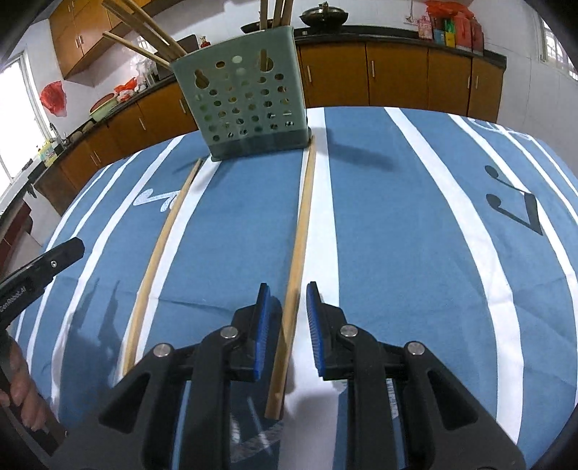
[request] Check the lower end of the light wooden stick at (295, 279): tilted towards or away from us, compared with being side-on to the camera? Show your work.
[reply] Ends: lower (272, 419); upper (313, 137)
Axis, upper to lower (right, down, forward): (-0.14, 0.78, -0.62)
Result: Towards
